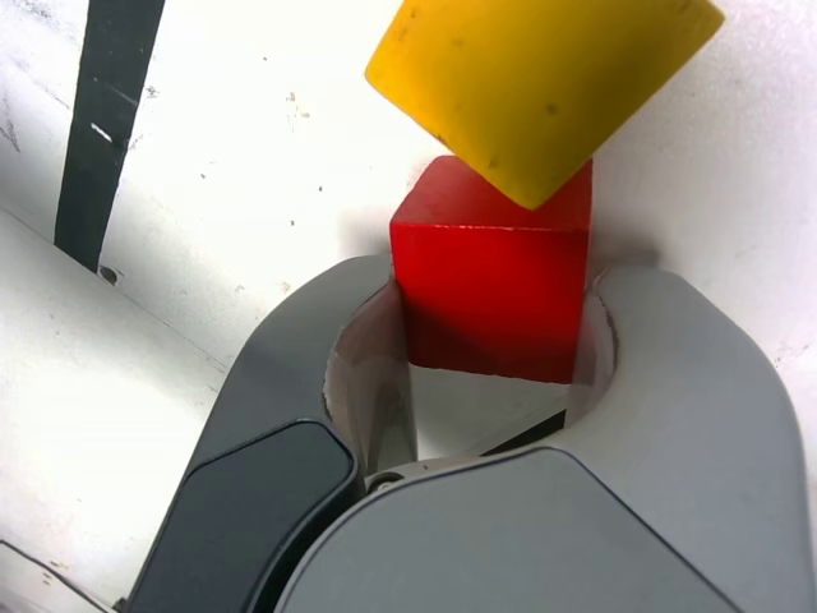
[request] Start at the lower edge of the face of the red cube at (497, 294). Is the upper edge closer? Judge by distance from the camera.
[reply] yes
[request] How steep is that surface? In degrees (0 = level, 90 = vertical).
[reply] 3 deg
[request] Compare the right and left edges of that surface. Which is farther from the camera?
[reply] the left edge
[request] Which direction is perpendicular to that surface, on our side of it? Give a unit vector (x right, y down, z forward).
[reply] [-0.29, 0.55, -0.79]
